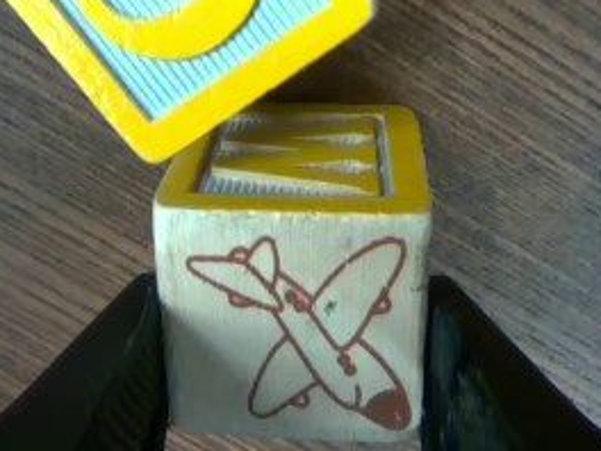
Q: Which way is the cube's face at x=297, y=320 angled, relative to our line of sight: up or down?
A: down
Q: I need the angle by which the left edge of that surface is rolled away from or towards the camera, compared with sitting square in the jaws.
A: away by 5 deg
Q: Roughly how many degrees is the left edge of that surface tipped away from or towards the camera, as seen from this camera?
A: away by 7 deg
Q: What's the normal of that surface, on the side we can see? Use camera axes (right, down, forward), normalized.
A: x=-0.09, y=0.51, z=-0.86
